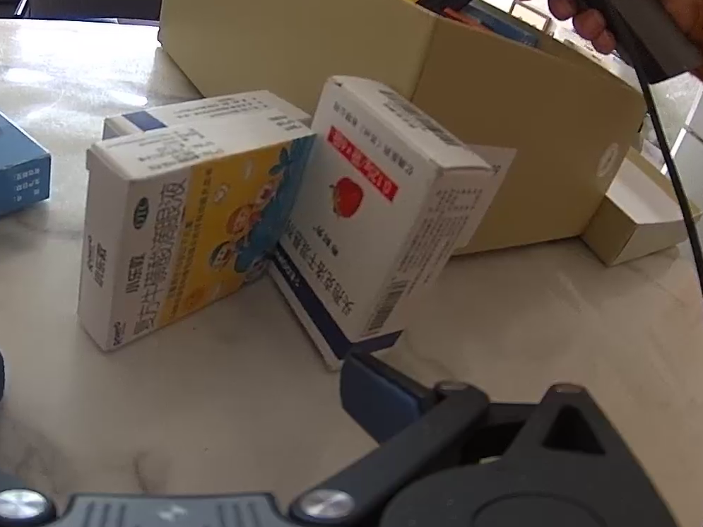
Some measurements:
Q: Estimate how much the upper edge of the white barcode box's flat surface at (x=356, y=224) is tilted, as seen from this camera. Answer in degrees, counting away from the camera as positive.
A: -7
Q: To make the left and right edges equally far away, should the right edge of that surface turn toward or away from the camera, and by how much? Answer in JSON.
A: {"turn": "away", "degrees": 48}
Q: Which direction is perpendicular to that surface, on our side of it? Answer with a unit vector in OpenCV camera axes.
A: x=-0.75, y=0.12, z=-0.65
